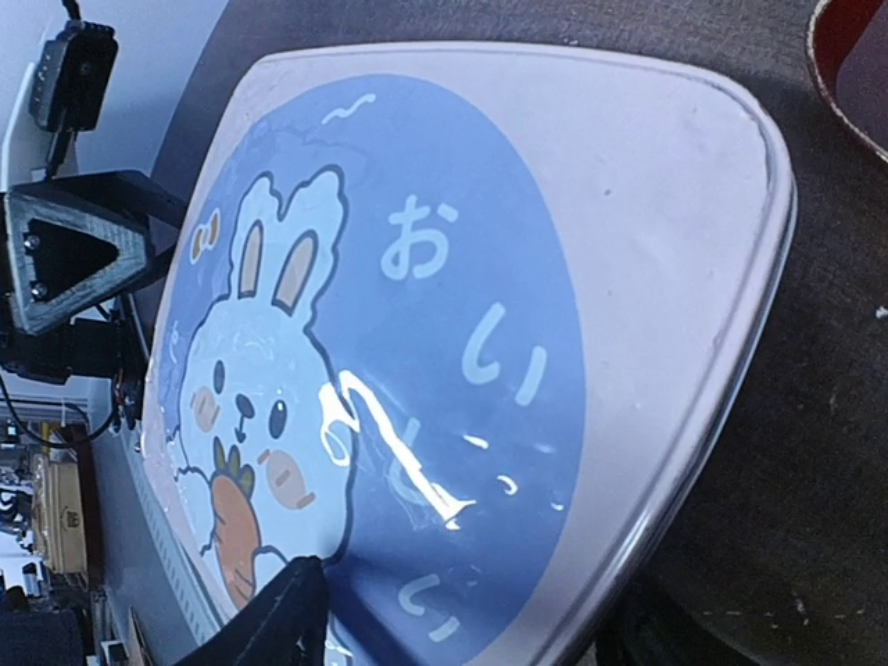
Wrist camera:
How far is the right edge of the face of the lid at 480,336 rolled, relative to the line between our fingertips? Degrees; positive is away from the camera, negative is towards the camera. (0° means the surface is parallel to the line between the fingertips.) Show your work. Normal (right, down, forward): x=-0.52, y=-0.13, z=-0.84
Line between the fingertips: x=1.00, y=-0.02, z=-0.03
Result: -30
